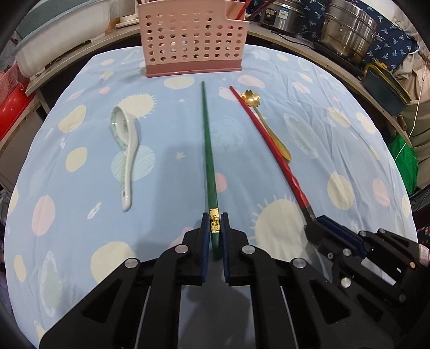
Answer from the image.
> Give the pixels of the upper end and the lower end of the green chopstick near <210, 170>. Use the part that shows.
<203, 81> and <218, 258>
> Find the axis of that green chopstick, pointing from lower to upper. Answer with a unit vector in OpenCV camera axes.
[-0.09, -0.85, 0.53]
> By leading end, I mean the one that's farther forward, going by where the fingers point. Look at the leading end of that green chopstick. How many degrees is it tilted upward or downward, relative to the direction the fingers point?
upward by 43°
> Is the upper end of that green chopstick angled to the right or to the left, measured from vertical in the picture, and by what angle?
to the left by 5°
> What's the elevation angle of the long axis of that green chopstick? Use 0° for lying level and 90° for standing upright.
2°
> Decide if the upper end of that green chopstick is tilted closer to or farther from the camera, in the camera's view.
farther from the camera
